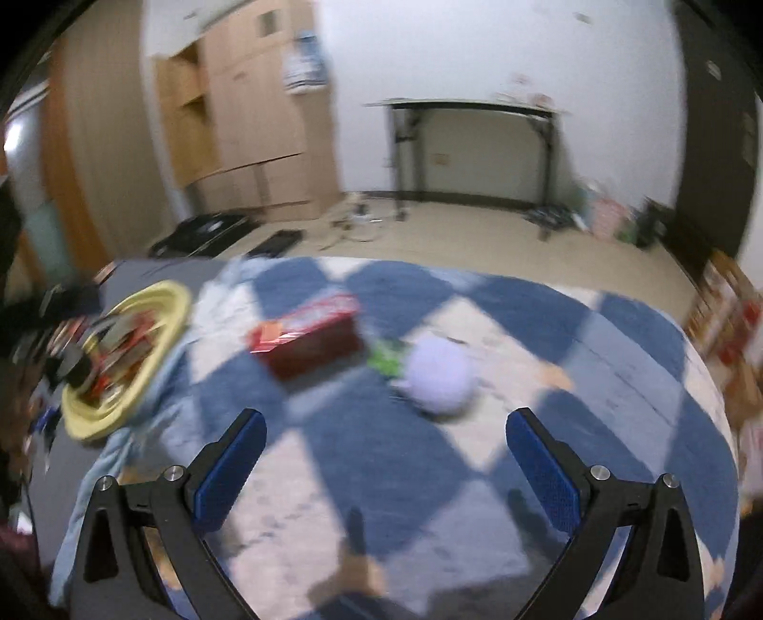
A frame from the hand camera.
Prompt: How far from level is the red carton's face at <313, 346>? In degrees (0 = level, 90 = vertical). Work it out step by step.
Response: Normal (right, down, forward): (0.42, 0.53, -0.74)
Up: (-0.16, -0.73, -0.66)
Result: 88 deg.

